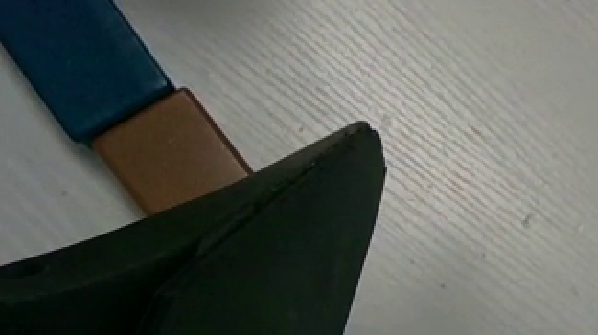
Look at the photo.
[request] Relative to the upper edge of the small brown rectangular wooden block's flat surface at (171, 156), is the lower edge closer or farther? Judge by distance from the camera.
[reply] Closer
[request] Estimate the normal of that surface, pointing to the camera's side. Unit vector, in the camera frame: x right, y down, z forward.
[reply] x=-0.02, y=-0.13, z=-0.99
